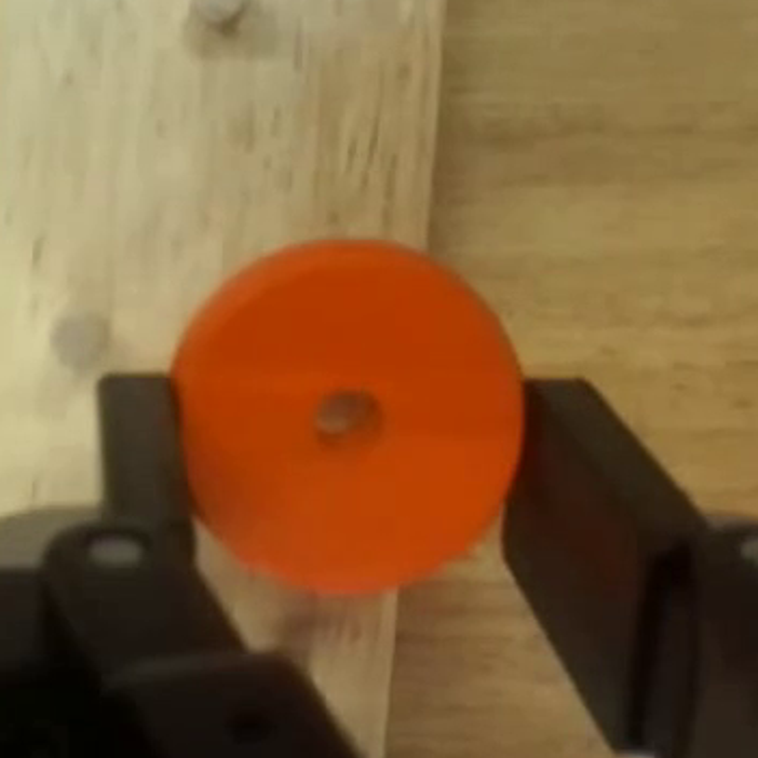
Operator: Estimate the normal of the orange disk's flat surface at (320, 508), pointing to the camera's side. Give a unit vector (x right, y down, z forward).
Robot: (0.16, 0.21, -0.96)
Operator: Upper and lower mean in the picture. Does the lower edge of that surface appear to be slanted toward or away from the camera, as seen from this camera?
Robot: away
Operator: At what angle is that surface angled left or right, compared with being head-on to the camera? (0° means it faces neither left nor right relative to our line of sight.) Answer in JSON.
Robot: {"direction": "right", "degrees": 7}
